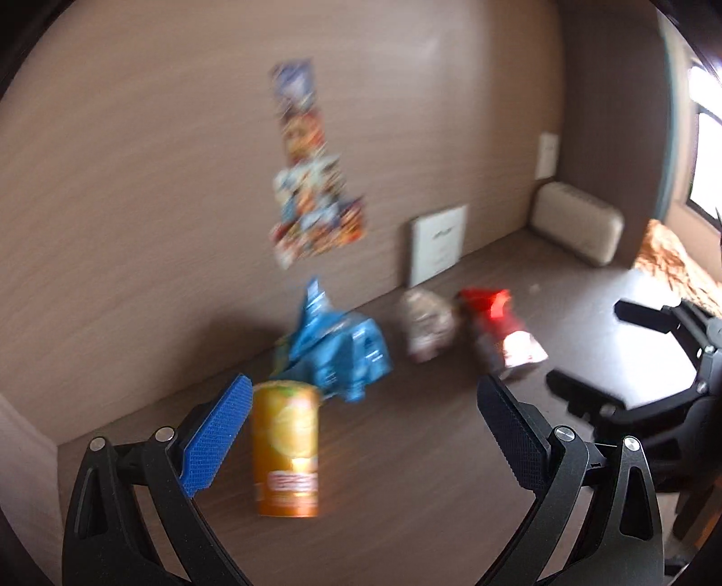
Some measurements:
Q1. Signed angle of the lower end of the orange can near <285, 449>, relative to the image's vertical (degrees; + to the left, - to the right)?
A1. -2

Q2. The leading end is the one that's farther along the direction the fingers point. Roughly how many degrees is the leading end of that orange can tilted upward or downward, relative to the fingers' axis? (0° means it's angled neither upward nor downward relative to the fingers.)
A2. 40 degrees up.

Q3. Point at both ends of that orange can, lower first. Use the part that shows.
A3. <290, 517> and <284, 379>

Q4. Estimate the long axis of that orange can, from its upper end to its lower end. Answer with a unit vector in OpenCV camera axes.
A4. x=0.10, y=0.80, z=-0.59

